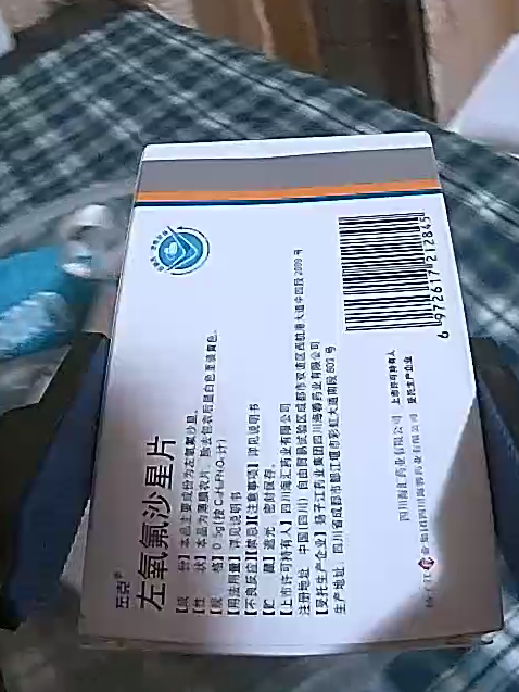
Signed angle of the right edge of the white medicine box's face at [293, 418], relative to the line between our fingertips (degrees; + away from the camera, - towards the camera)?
-4
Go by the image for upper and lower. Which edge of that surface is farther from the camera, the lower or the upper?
upper
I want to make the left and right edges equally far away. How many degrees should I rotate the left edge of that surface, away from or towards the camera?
turn it towards the camera by 3 degrees
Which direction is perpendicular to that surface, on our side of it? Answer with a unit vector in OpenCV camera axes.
(-0.08, -0.45, -0.89)
